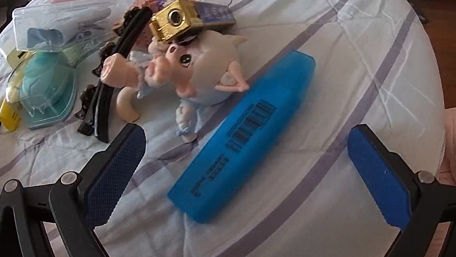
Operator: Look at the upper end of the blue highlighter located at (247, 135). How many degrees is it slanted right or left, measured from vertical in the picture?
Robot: right by 36 degrees
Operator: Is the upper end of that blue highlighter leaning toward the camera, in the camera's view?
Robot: no
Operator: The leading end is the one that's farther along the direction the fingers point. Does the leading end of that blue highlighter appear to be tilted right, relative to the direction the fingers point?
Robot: yes
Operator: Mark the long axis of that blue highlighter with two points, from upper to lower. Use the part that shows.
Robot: (304, 52) and (186, 214)
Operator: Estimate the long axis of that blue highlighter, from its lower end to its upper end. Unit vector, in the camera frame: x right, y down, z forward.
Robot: (0.59, -0.77, 0.26)
